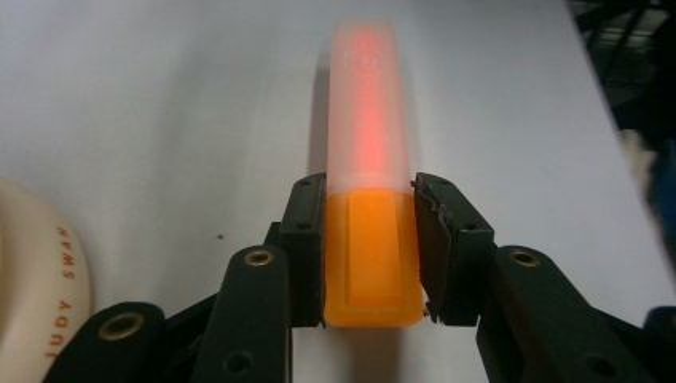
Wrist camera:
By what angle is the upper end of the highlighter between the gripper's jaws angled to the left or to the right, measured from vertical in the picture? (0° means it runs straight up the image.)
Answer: Left by 1 degree.
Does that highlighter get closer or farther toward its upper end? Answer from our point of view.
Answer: Farther.
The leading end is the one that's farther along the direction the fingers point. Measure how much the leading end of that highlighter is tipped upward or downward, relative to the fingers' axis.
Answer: Up by 43 degrees.
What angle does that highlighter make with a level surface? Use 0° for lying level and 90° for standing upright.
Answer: 2 degrees.
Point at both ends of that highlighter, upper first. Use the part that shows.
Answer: column 365, row 20 and column 371, row 326
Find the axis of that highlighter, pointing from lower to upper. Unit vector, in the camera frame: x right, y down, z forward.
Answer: (0.03, -0.87, 0.50)
